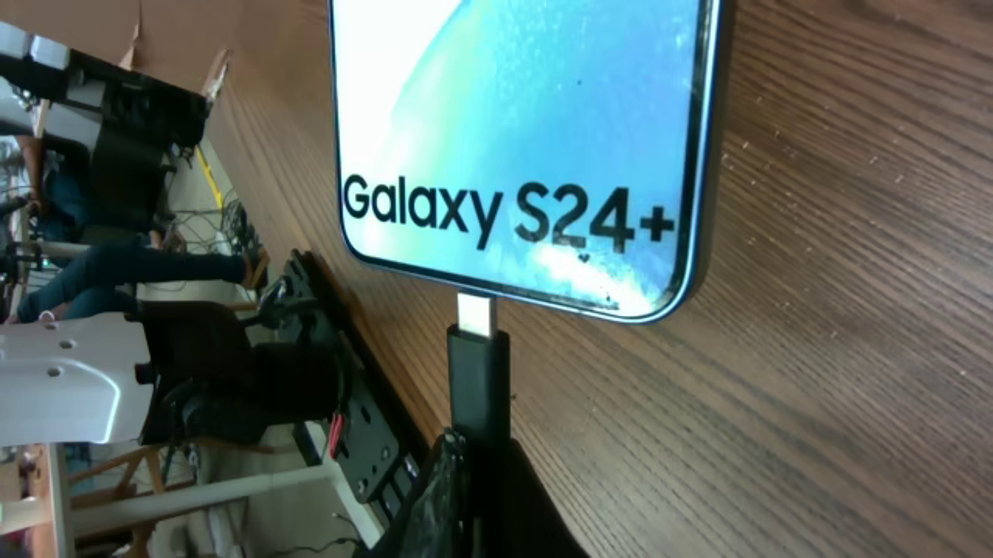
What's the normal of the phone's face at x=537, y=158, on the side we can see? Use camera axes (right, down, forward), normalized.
[-0.60, 0.13, -0.79]
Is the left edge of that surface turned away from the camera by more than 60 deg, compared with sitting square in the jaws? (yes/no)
no
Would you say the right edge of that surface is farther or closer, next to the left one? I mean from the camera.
closer
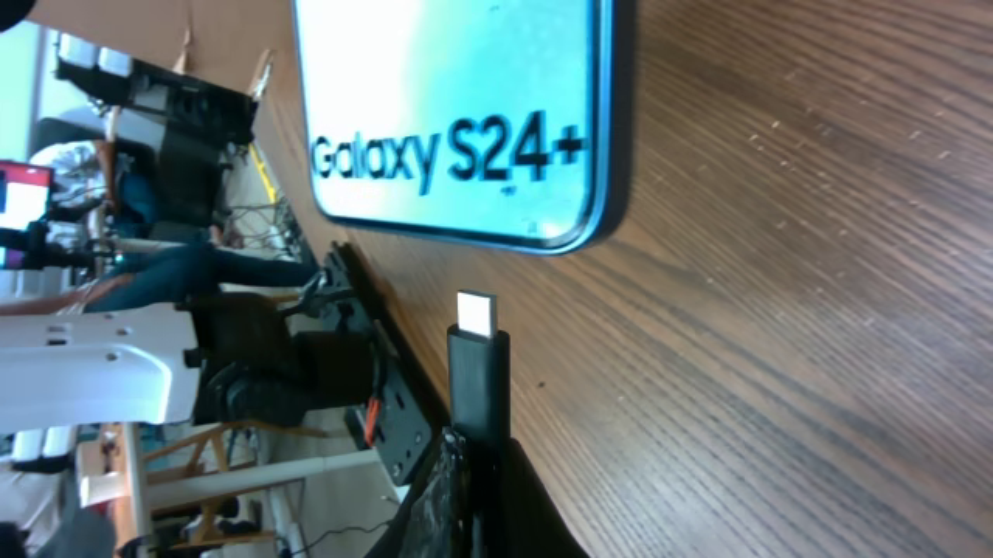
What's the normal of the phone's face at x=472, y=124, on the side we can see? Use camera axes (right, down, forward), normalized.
[-0.69, 0.16, -0.71]
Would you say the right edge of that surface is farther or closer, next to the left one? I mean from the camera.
closer
